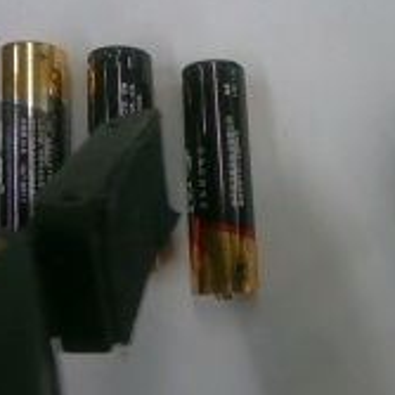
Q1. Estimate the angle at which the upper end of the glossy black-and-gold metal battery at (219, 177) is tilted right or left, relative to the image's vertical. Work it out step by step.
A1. Ends: upper (212, 60); lower (227, 297)
Result: 3° left

